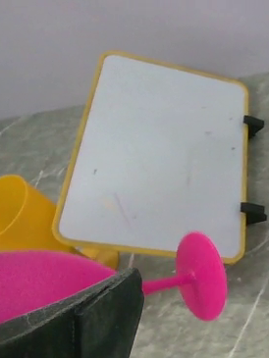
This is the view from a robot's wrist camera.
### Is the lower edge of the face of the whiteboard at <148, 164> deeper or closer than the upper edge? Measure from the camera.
closer

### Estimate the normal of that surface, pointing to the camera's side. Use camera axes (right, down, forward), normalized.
[0.03, -0.55, -0.84]

